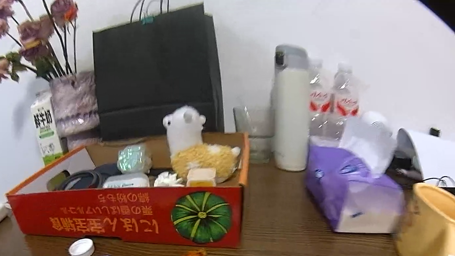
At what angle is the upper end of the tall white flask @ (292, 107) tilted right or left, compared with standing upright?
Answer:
1° left
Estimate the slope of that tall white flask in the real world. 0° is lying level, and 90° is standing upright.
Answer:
89°
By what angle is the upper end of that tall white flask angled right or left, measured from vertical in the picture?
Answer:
0°
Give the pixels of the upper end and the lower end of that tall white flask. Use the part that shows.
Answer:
(289, 45) and (289, 170)
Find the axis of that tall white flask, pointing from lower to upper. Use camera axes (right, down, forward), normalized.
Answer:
(-0.05, -0.97, -0.22)
